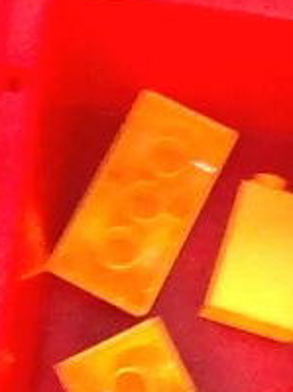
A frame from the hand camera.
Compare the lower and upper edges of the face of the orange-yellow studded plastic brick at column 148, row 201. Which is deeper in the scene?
upper
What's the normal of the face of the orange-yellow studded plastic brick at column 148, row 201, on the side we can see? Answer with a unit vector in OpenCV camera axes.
[0.02, -0.25, -0.97]
